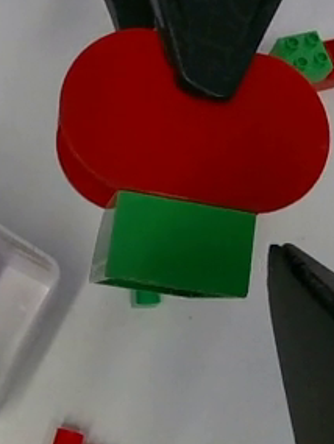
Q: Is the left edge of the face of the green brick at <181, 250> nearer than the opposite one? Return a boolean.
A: True
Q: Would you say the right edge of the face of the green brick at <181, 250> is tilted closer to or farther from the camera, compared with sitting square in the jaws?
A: Farther from the camera
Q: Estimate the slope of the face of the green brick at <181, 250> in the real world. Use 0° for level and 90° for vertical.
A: 16 deg
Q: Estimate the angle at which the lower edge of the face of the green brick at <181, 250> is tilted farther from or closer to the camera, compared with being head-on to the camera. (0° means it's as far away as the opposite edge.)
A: Farther from the camera by 2 deg
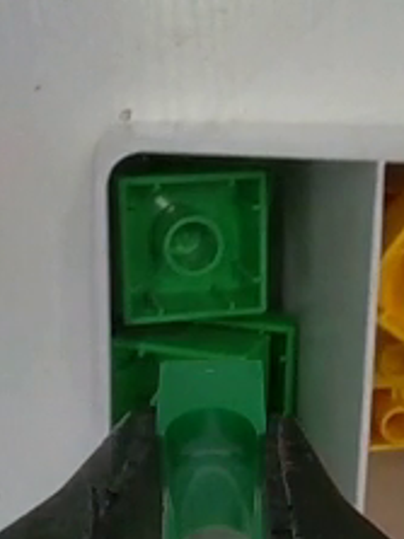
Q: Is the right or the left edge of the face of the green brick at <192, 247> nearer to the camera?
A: The left edge
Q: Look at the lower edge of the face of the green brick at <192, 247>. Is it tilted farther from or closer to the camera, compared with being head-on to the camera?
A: Farther from the camera
